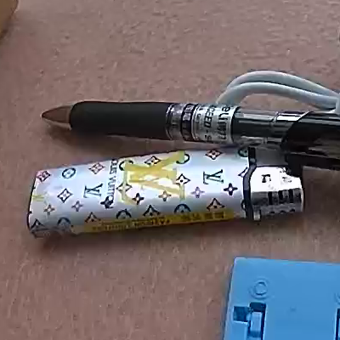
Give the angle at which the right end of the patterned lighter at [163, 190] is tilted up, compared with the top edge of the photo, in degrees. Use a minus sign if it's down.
5
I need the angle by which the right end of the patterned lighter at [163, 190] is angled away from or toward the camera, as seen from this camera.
13 degrees toward
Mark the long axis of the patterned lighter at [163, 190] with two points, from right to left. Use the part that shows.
[301, 179] and [26, 204]
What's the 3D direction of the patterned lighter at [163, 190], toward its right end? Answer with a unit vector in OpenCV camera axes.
x=0.98, y=-0.09, z=-0.19
